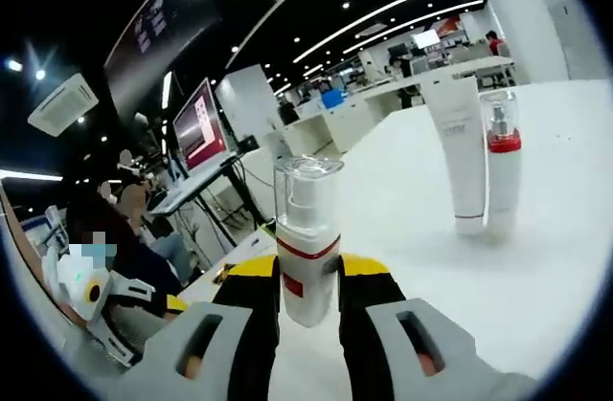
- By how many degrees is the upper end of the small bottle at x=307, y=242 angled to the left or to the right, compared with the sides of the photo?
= 0°
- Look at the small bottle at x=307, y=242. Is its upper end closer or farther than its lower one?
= closer
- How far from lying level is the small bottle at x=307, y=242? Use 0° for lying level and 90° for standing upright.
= 64°
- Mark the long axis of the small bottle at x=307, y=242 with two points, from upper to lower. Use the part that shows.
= x=308, y=156 and x=307, y=326
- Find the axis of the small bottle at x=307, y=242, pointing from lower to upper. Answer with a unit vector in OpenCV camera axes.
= [0.00, -0.92, -0.38]
